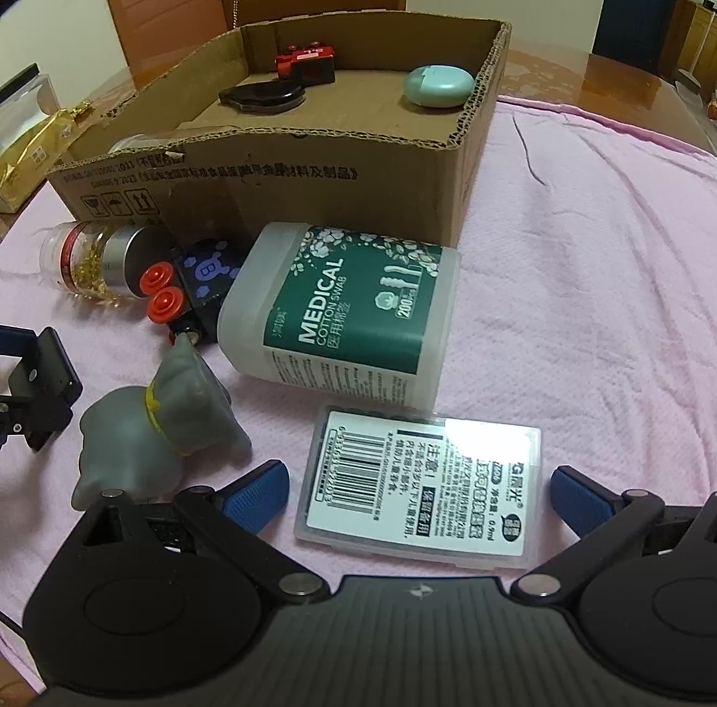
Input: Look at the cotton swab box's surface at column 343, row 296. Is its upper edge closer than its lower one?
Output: no
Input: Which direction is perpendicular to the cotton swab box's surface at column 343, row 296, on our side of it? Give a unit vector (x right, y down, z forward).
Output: (-0.09, -0.46, -0.89)
